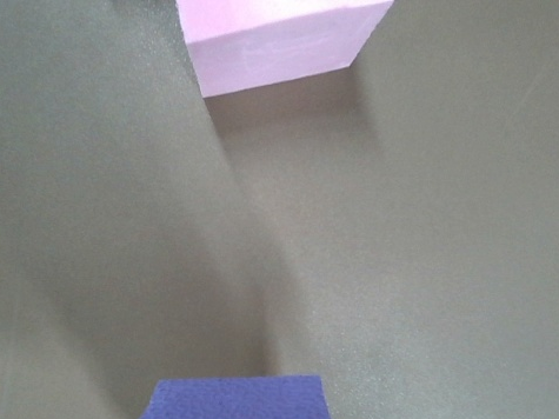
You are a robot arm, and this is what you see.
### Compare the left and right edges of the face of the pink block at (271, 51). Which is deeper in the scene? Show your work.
Normal (right, down, forward): [0.21, 0.98, -0.03]
Result: right

